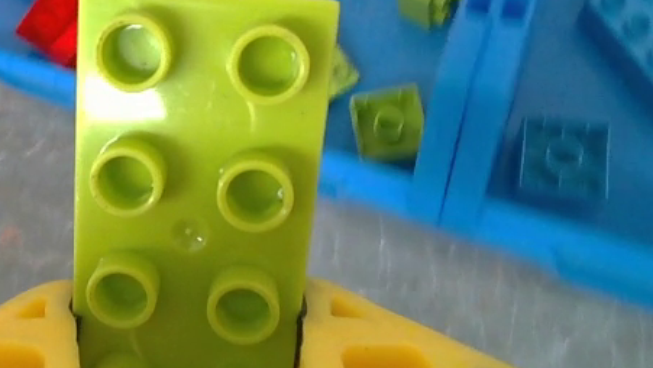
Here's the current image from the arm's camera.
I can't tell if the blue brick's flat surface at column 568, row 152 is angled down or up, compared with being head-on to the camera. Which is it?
up

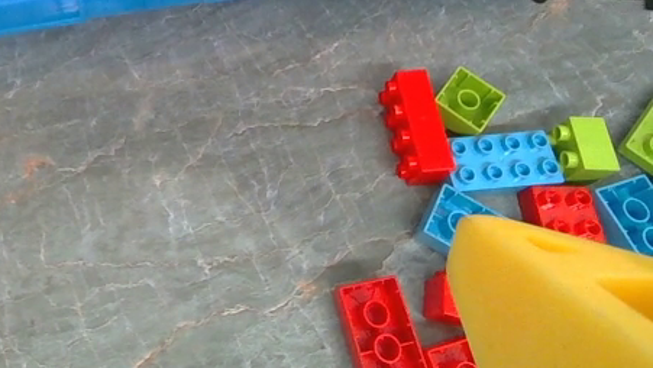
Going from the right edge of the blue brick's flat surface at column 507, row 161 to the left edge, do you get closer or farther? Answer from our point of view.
closer

